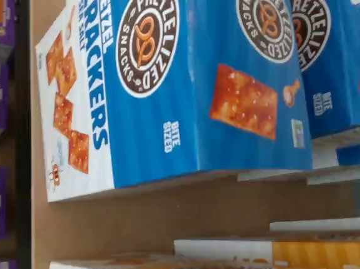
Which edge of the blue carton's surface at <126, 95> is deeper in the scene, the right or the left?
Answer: Left
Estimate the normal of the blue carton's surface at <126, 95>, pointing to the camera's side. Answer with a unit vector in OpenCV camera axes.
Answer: x=-0.80, y=-0.04, z=-0.60
